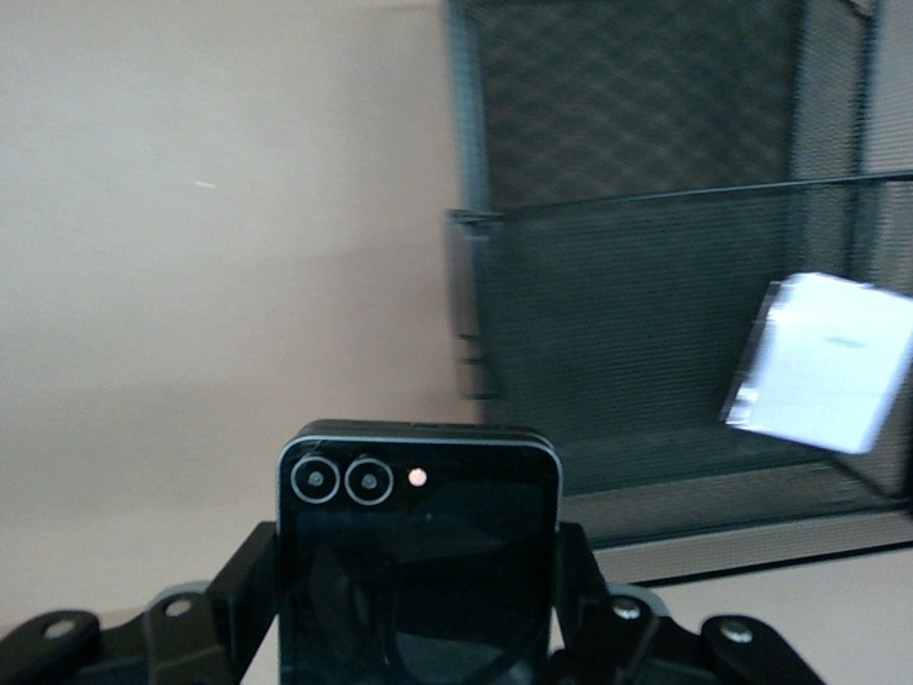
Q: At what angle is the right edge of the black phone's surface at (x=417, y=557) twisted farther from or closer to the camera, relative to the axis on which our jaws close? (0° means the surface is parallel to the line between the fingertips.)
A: 1° farther.
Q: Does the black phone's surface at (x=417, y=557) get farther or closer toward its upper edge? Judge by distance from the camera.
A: Closer.
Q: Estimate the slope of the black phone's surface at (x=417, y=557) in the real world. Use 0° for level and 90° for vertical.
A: 8°.
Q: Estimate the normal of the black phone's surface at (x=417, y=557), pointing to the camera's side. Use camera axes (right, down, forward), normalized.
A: (0.02, 0.11, -0.99)
